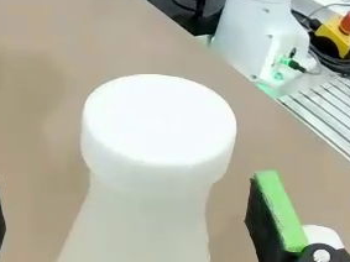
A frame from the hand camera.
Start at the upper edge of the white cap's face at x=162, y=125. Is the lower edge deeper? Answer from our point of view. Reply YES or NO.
NO
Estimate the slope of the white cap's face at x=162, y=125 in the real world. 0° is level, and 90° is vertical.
3 deg
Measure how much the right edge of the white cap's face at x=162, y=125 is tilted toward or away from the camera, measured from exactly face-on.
Away from the camera by 7 deg
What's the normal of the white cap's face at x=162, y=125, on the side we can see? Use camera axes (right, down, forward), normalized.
(0.09, -0.81, -0.58)
